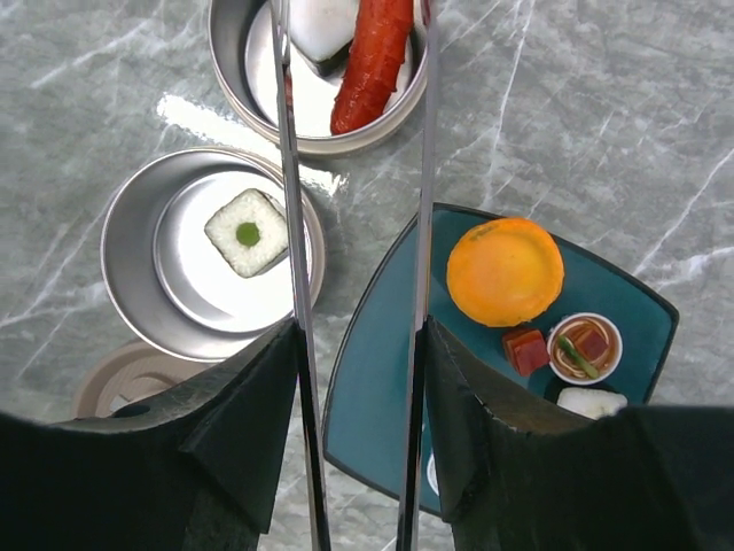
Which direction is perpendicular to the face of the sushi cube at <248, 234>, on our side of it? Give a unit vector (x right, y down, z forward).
x=-0.07, y=0.09, z=-0.99
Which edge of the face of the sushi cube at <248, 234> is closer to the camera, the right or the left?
The right edge.
